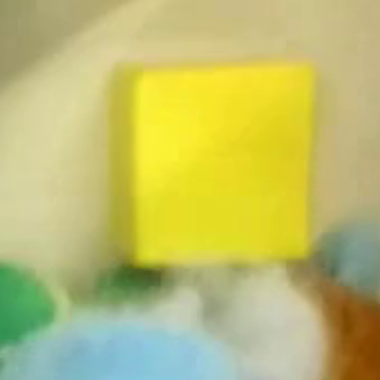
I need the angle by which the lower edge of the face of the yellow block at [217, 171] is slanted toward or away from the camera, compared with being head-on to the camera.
2 degrees toward
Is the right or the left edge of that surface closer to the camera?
Left
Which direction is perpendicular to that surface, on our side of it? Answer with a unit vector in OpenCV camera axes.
[0.14, -0.03, -0.99]
